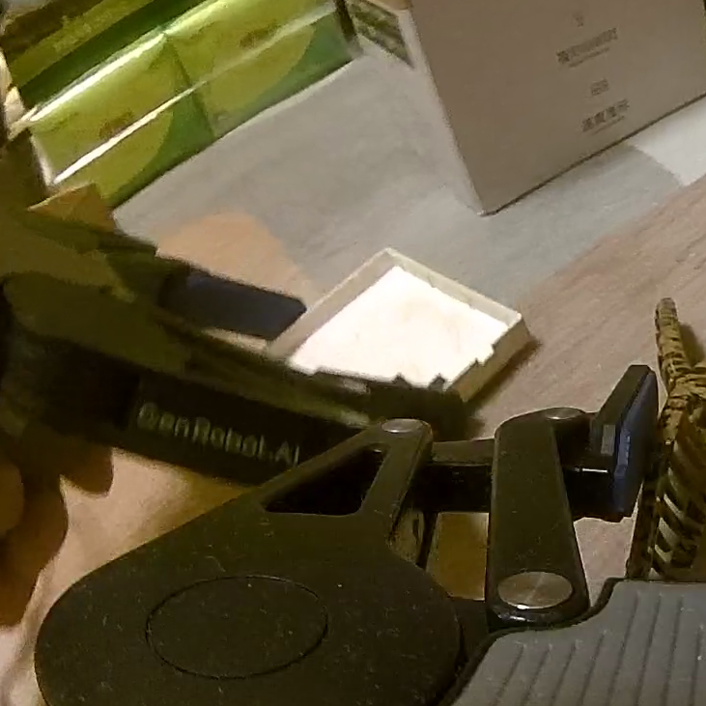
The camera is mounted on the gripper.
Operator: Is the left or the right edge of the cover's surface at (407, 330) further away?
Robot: the left edge
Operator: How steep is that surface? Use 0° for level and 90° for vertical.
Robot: 0 degrees
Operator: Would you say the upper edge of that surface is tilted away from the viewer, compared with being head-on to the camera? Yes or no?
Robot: yes
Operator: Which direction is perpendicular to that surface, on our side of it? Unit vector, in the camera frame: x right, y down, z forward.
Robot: x=-0.46, y=-0.69, z=-0.56
